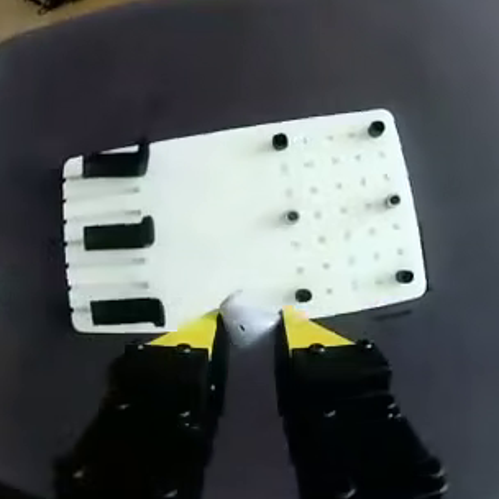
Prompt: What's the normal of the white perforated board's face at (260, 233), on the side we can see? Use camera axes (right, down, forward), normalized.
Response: [-0.09, -0.04, -1.00]

